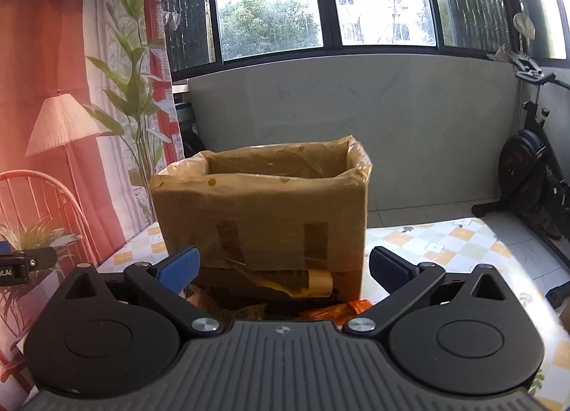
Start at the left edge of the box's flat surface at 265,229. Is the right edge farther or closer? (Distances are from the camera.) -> Closer
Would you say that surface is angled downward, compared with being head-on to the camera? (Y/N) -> Y
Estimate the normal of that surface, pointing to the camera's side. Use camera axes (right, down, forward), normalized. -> [-0.19, 0.43, -0.88]
